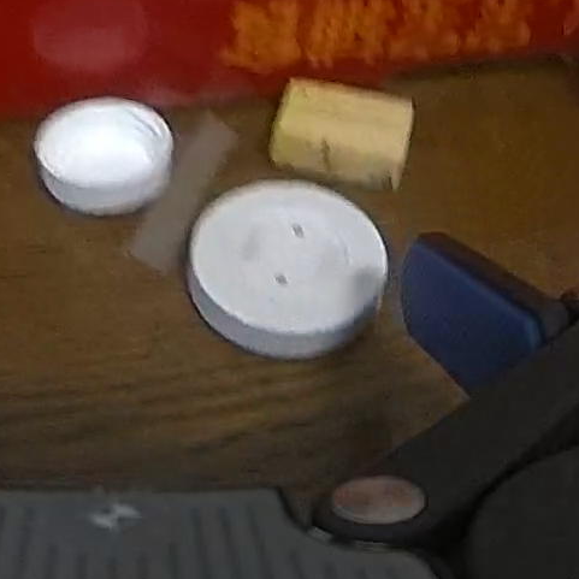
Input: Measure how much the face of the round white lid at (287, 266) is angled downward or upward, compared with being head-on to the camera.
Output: Upward by 38°
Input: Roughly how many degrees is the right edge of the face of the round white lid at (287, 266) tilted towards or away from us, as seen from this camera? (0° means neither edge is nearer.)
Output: Away from us by 9°
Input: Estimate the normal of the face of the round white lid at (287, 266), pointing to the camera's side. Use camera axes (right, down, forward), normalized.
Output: (0.12, -0.59, -0.80)
